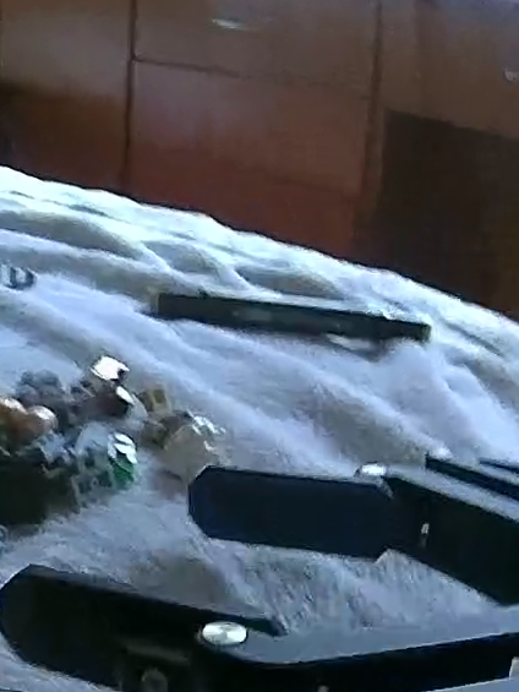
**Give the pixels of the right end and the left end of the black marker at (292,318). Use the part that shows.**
(430,335) and (152,303)

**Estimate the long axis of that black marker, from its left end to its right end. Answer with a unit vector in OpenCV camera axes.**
[0.97, 0.09, 0.23]

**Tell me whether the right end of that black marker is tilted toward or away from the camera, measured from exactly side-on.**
Away from the camera

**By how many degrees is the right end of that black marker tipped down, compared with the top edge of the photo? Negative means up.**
7

